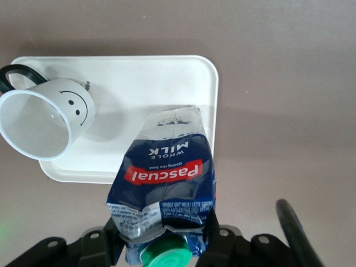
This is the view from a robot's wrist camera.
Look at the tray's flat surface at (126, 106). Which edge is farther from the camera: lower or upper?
lower
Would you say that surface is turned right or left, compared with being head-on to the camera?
left
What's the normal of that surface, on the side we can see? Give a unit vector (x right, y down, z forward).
(-0.07, 0.44, -0.89)
